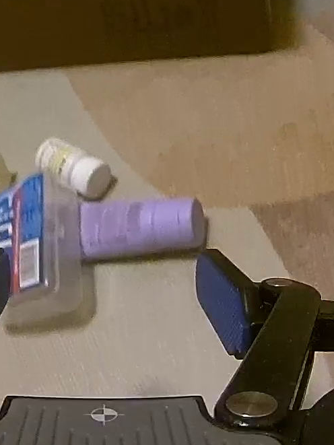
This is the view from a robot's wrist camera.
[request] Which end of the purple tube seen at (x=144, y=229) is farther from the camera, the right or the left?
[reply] left
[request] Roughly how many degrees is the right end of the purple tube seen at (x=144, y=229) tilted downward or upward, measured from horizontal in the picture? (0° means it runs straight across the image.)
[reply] 4° up
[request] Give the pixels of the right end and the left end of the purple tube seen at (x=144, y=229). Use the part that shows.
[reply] (x=207, y=224) and (x=80, y=234)
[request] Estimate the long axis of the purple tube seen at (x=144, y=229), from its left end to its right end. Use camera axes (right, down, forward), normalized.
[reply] [0.95, -0.08, -0.30]
